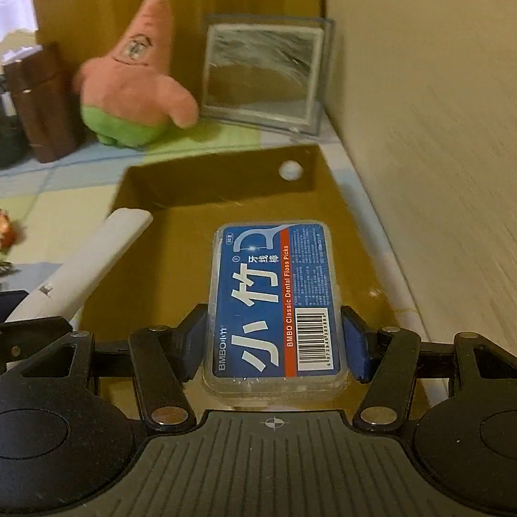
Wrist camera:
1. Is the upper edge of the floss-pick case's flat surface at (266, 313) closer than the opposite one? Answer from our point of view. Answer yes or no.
no
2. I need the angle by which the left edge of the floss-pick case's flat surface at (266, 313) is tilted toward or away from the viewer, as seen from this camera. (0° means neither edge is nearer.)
3 degrees away from the viewer
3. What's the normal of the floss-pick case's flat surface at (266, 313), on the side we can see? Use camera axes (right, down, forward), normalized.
(-0.06, -0.59, -0.80)
